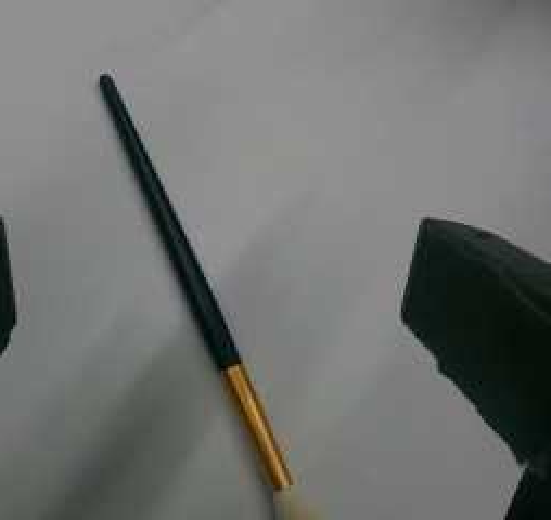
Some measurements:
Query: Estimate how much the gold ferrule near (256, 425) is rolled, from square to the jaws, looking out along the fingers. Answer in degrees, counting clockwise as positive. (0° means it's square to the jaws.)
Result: -25
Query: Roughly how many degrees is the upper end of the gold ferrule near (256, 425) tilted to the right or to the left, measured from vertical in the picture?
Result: To the left by 22°.
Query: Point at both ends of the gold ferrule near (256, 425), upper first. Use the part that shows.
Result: (232, 367) and (282, 489)
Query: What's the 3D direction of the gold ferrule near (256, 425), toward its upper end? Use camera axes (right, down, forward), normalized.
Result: x=-0.40, y=-0.90, z=0.16
